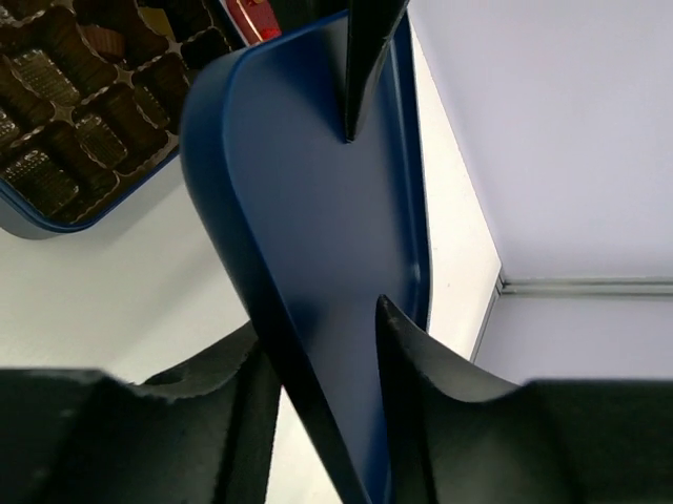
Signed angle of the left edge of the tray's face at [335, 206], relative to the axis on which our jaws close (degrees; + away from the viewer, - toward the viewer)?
-70
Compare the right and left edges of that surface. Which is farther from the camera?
right
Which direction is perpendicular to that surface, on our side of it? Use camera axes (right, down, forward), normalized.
(0.94, -0.01, -0.35)
